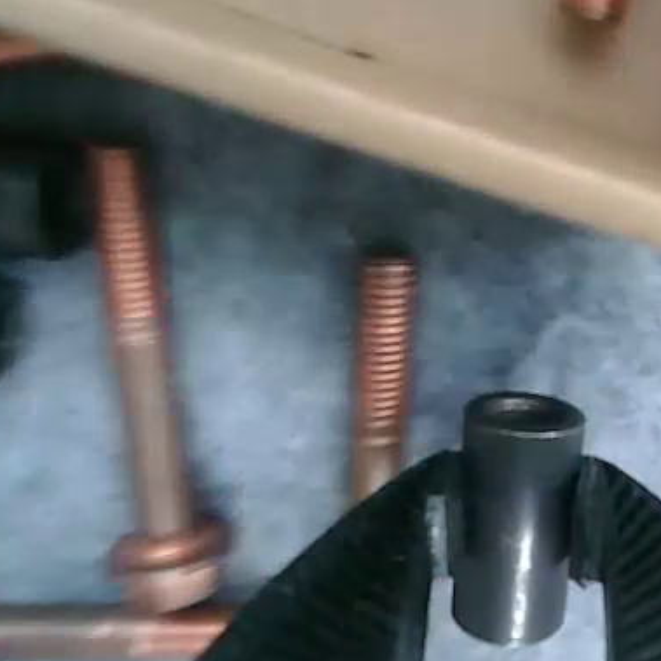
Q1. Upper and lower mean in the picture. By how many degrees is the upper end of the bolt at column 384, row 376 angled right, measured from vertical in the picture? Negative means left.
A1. 5

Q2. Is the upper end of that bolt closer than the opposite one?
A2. yes

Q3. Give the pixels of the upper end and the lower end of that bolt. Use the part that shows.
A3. column 395, row 254 and column 373, row 502

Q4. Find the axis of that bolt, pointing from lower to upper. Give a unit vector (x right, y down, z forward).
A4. [0.06, -0.96, -0.28]

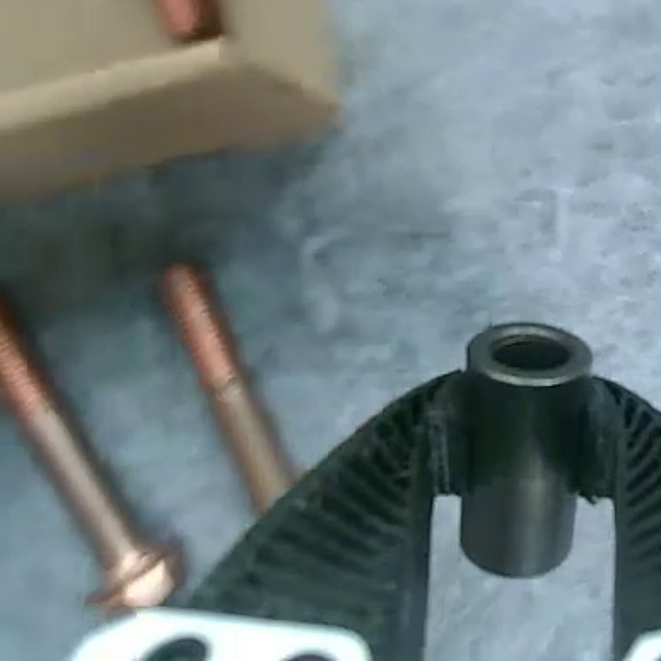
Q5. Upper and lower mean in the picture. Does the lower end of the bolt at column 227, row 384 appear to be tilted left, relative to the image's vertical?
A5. no

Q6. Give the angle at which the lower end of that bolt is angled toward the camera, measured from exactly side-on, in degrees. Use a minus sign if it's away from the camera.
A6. 4

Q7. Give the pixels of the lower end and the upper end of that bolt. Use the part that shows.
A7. column 280, row 503 and column 173, row 265

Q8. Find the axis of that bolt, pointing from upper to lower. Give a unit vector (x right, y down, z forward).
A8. [0.41, 0.91, -0.07]

